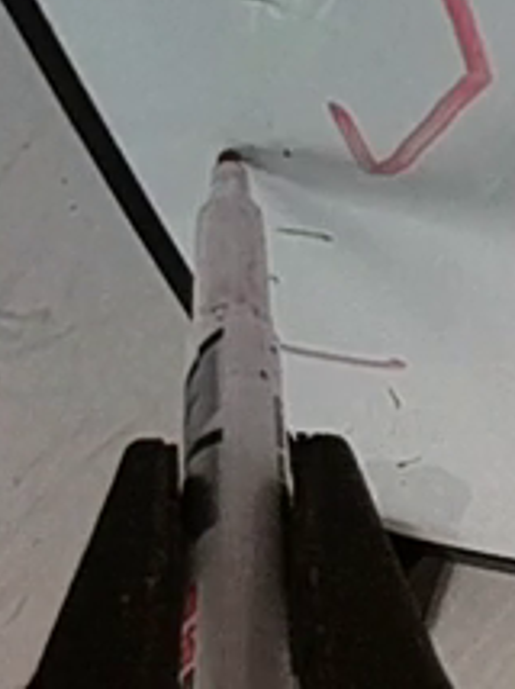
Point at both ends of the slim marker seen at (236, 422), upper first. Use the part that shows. (234, 156) and (238, 688)
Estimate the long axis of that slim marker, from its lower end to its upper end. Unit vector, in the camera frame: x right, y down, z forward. x=-0.02, y=-0.61, z=0.79
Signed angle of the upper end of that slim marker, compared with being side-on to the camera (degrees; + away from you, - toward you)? 52
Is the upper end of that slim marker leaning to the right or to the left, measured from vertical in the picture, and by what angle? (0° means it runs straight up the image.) 0°
